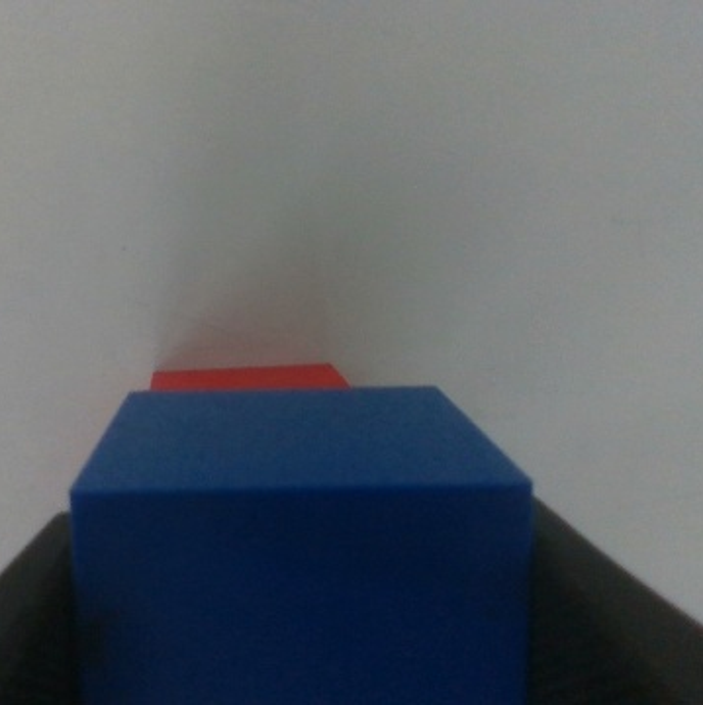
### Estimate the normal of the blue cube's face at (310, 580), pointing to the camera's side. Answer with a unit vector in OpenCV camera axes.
[0.10, 0.11, -0.99]

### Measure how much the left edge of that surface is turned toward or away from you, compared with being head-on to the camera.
Toward me by 3 degrees.

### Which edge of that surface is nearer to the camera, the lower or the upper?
The upper edge.

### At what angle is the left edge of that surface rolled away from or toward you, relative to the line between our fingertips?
Toward me by 2 degrees.

